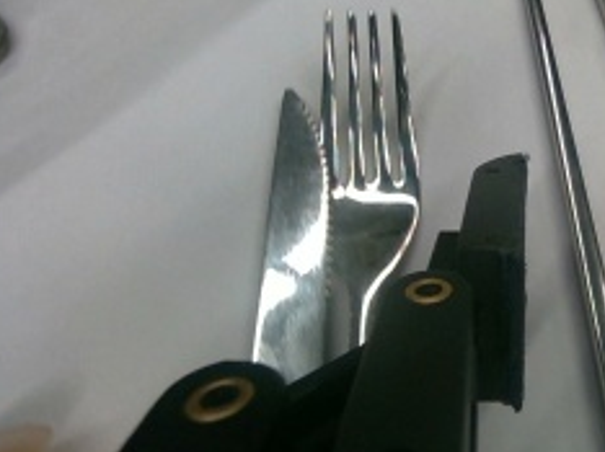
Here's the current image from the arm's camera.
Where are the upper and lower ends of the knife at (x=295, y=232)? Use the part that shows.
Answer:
(x=303, y=92) and (x=288, y=381)
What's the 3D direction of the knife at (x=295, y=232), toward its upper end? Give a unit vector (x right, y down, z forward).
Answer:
x=0.02, y=-0.93, z=0.36
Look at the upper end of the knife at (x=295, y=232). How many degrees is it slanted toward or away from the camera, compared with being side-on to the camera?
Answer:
22° away from the camera
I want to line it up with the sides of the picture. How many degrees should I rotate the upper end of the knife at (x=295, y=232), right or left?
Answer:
Turn it 3° left
